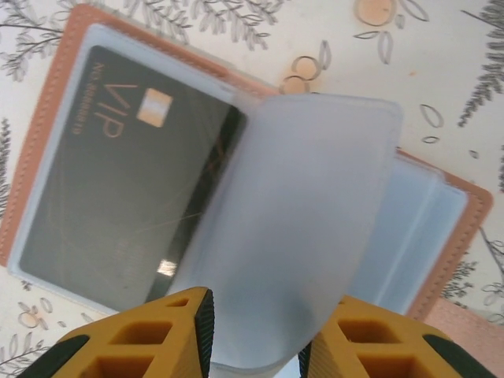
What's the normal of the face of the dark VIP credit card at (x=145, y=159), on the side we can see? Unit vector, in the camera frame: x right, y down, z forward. x=-0.04, y=0.19, z=-0.98
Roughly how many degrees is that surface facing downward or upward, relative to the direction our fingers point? 16 degrees up.
